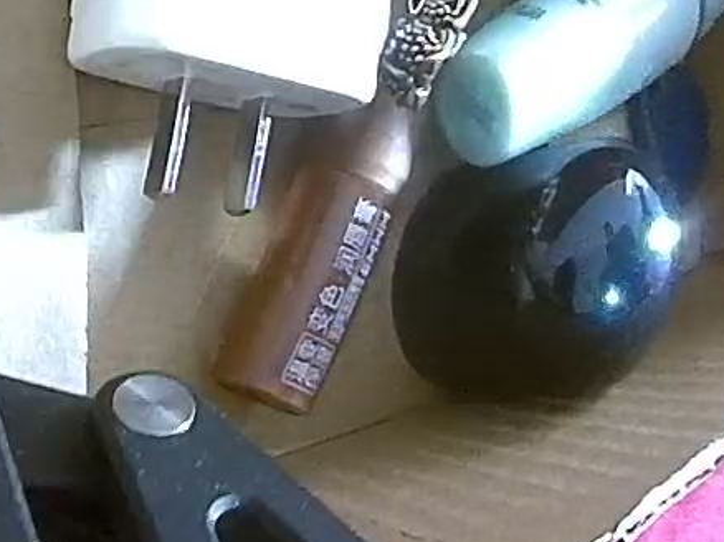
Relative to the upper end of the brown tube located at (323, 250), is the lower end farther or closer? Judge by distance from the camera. Closer.
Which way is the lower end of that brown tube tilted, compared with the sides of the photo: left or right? Left.
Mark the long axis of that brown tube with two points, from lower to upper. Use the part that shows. (258, 399) and (377, 96)
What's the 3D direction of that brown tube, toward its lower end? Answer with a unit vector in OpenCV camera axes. x=-0.33, y=0.93, z=-0.17
